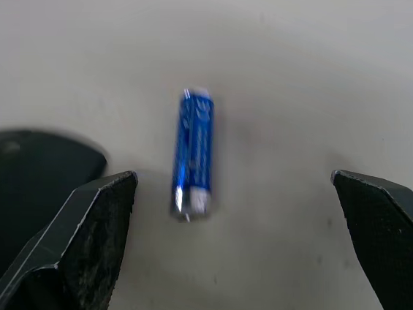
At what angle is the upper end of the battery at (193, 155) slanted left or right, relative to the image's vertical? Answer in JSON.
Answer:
{"direction": "right", "degrees": 3}
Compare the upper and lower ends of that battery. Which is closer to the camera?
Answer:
lower
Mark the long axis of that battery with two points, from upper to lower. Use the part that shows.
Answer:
(196, 88) and (190, 221)
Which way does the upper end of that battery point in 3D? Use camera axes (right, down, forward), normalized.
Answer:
[0.02, -0.91, 0.41]
